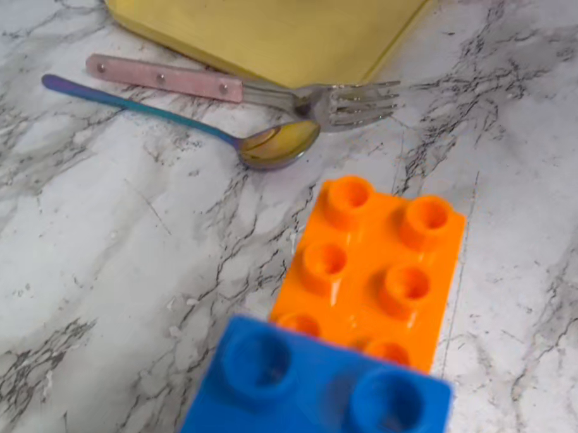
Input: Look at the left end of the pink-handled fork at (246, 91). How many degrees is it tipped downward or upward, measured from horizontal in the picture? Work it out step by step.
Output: Ends: left (87, 63); right (393, 117)
Result: 10 deg upward
